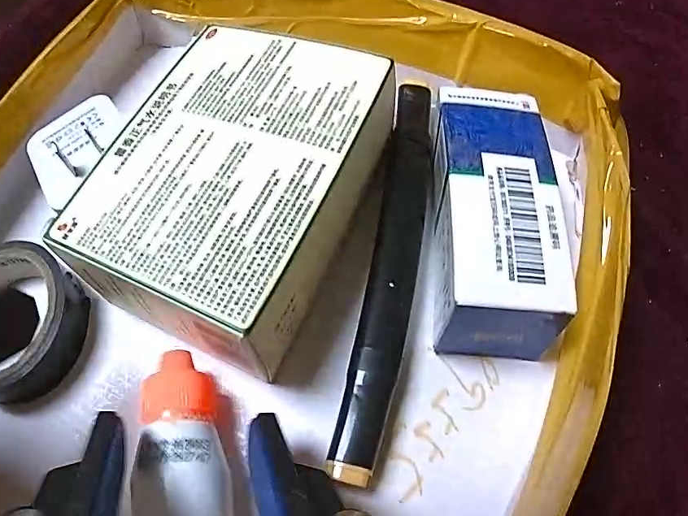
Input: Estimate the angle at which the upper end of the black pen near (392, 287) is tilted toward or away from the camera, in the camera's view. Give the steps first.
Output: Ends: upper (416, 84); lower (344, 485)
Axis, lower to upper (right, down, forward): (0.20, -0.89, 0.41)
Result: 27° away.
